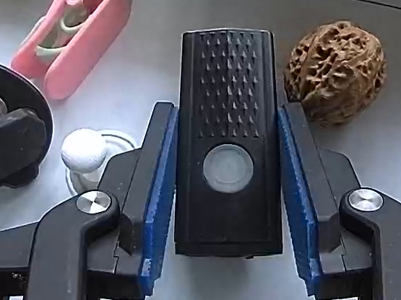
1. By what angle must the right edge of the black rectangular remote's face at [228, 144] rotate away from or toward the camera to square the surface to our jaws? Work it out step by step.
Normal (right, down, forward): [-0.11, -0.26, -0.96]
Line between the fingertips: [1.00, 0.01, -0.04]
Result: Turn it away from the camera by 4 degrees
